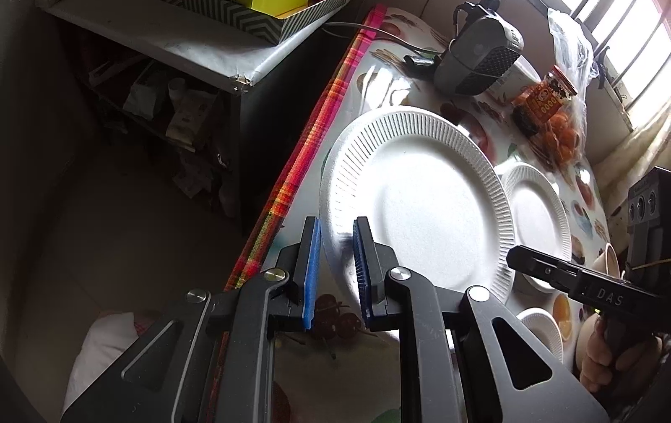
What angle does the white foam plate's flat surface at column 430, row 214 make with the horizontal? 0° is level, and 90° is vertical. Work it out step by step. Normal (right, down, forward): x=0.33, y=-0.26, z=-0.91
Up: x=0.29, y=-0.36, z=-0.88
Result: 6°
